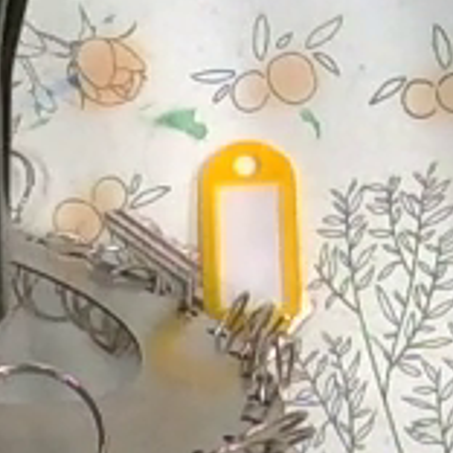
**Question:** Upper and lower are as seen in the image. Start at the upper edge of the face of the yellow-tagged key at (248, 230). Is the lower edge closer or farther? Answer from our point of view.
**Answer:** Closer

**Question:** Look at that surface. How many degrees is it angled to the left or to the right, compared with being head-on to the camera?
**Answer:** Right by 1 degree

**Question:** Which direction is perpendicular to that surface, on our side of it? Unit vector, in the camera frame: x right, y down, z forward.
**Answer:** [0.00, -0.18, -0.98]

